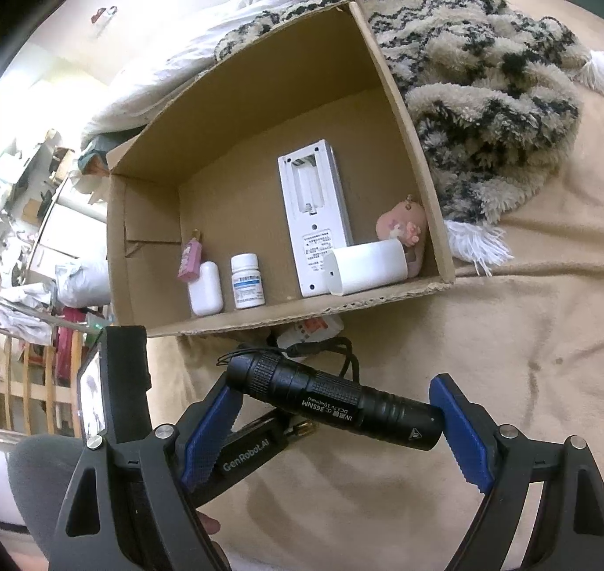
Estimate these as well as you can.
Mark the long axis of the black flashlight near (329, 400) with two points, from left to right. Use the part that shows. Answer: (220, 356) and (443, 432)
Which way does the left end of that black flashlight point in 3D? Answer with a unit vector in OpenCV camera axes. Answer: [-0.92, -0.30, 0.23]
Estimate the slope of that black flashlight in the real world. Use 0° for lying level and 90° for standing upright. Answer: 23°
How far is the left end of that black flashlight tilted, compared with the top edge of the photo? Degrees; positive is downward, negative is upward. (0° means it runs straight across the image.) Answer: -19
